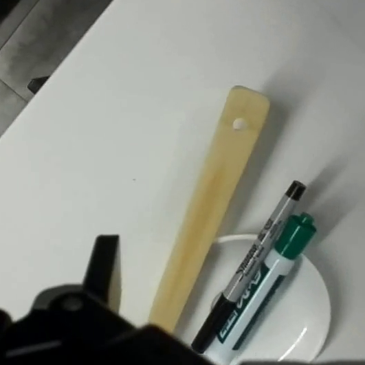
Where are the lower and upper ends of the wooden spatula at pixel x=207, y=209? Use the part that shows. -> x=160, y=328 and x=254, y=91
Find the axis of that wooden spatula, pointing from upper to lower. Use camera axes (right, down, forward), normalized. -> x=-0.33, y=0.89, z=0.30
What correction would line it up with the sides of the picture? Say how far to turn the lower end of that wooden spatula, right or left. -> turn it 22 degrees right
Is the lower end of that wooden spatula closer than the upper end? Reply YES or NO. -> NO
